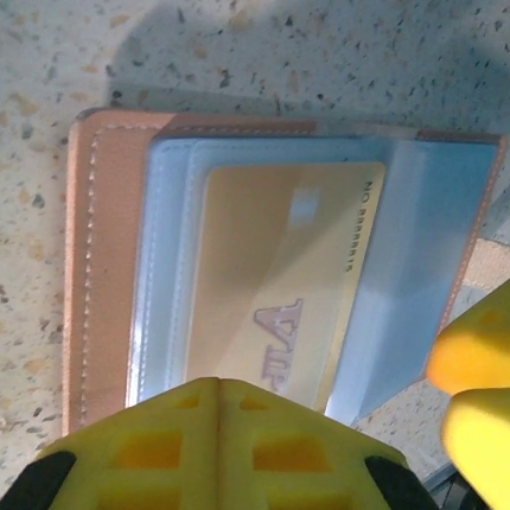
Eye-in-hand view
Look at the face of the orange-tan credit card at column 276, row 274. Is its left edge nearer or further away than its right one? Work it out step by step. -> Normal (right, down, forward): (0.65, 0.35, -0.68)
Result: Nearer.
